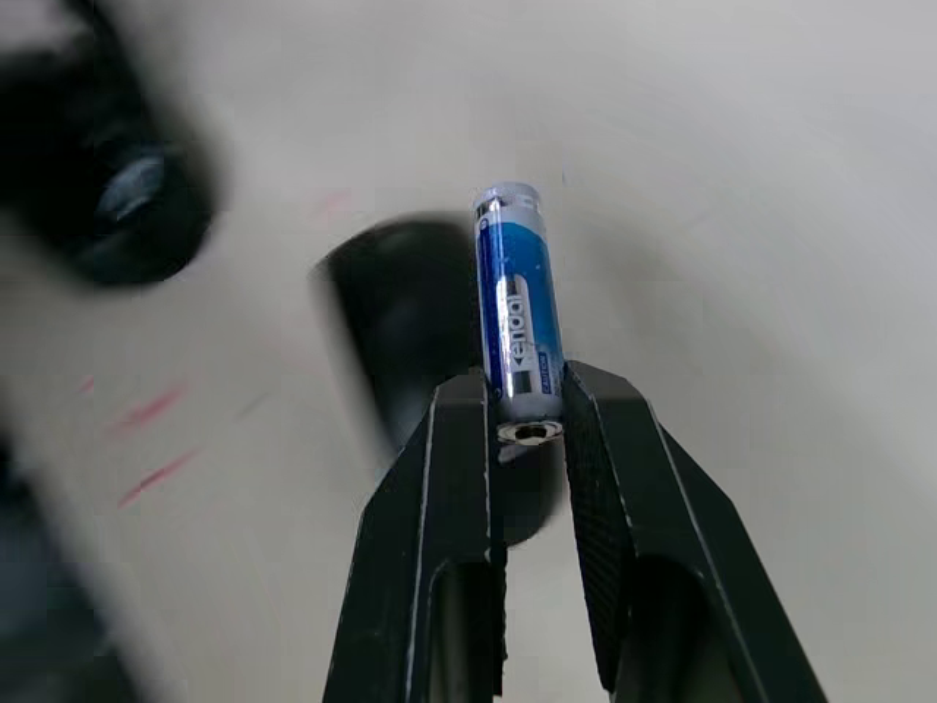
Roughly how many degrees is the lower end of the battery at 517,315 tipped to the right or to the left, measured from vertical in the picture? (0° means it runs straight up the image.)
6° to the right.
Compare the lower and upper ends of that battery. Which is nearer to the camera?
The lower end.
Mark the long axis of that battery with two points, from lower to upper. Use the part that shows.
530,444 and 504,183
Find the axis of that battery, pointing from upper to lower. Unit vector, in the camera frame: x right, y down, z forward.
(0.03, 0.85, -0.52)
